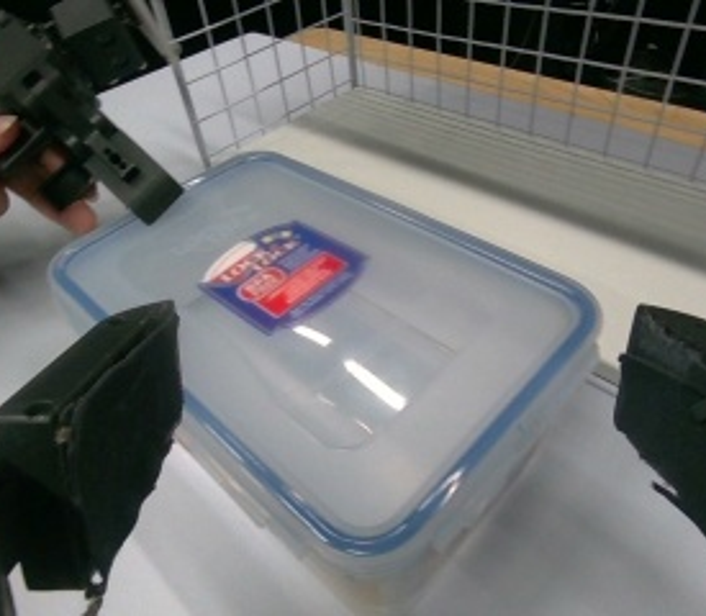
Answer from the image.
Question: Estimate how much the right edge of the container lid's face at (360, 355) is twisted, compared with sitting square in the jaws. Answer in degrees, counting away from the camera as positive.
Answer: -6

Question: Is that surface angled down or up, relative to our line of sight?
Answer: Up

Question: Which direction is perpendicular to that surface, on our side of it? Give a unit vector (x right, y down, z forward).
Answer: x=-0.08, y=-0.71, z=-0.70

